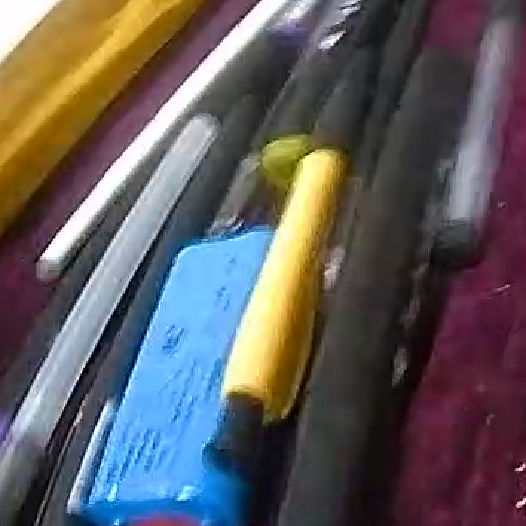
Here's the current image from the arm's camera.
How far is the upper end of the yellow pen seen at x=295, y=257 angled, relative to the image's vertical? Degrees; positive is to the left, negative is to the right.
-17

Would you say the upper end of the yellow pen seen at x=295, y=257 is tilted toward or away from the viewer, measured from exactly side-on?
Away from the viewer.

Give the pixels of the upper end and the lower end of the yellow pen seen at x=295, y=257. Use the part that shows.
x=366, y=49 and x=238, y=469

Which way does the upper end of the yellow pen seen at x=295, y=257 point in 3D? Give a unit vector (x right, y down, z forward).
(0.23, -0.70, 0.67)

